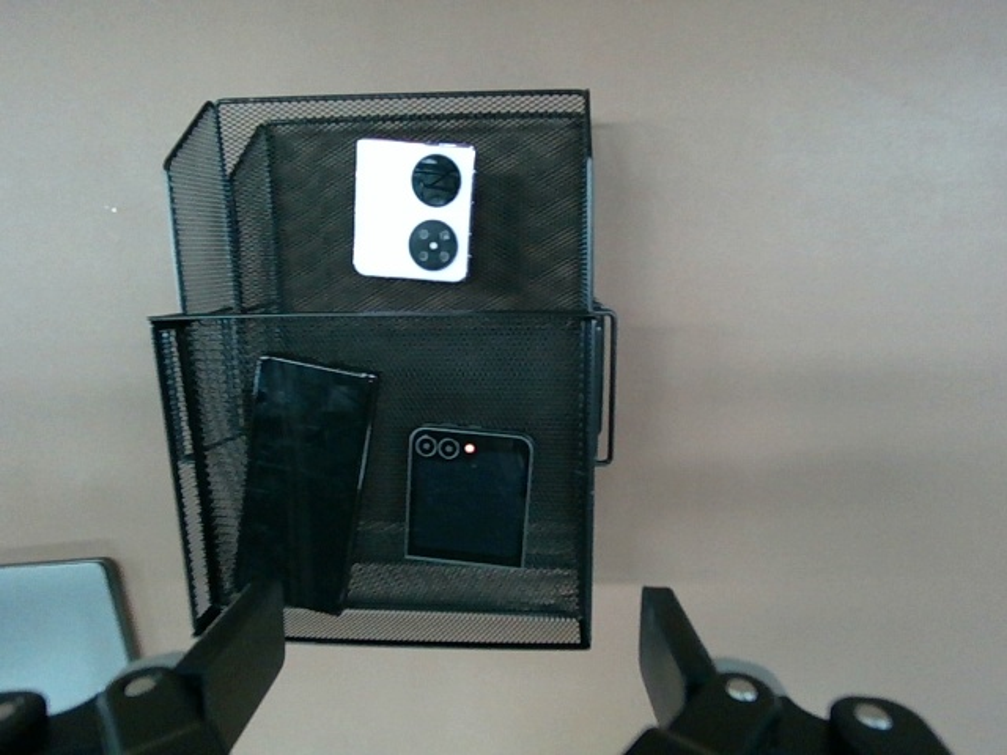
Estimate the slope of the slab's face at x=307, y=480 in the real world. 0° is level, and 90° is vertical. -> 3°
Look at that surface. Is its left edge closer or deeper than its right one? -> deeper
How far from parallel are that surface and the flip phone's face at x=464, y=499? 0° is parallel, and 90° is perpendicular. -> 3°
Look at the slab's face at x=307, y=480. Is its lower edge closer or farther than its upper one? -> farther
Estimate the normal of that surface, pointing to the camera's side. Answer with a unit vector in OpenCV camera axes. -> [-0.12, 0.18, -0.98]
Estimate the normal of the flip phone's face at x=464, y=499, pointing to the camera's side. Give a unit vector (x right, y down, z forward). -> [-0.12, 0.12, -0.99]
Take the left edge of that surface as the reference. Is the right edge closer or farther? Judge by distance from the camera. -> closer
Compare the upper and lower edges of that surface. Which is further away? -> lower
